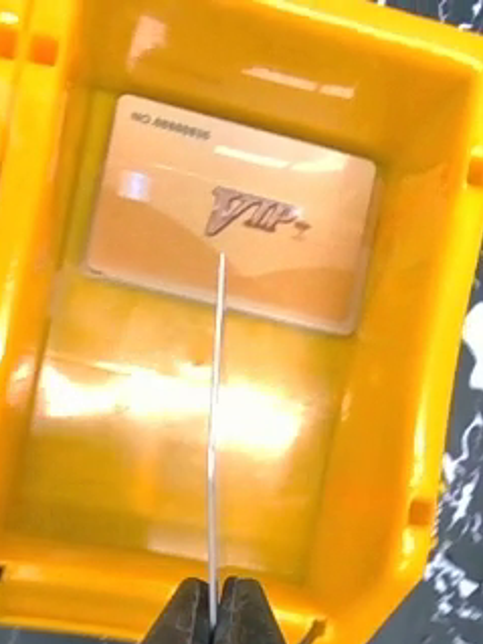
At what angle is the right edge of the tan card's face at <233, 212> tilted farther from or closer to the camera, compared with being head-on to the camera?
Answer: farther by 7 degrees
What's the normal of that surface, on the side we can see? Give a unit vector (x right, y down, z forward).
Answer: [0.13, -0.06, -0.99]
